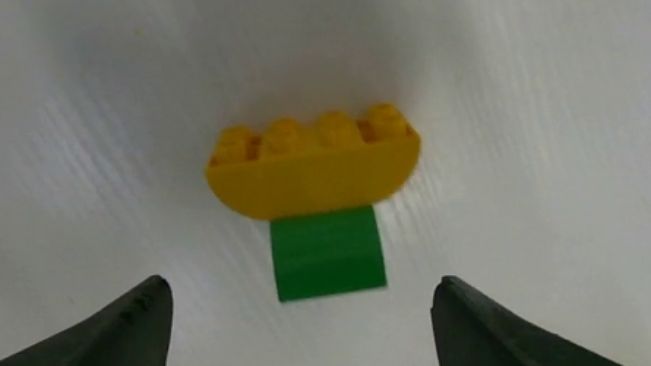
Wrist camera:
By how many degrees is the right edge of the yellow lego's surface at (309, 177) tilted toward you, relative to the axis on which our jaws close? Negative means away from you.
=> -3
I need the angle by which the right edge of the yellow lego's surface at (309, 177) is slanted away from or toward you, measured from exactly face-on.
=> 3 degrees away.
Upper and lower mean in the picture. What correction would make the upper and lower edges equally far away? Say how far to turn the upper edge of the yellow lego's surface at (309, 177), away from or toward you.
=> Turn it 20 degrees away from me.
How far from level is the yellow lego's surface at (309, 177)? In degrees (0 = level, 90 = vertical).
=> 1 degree.
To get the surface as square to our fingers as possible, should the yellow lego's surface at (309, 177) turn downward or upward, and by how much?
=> Turn it 26 degrees down.
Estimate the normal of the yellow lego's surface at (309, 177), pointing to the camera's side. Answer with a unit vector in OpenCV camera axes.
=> [0.08, 0.35, -0.93]
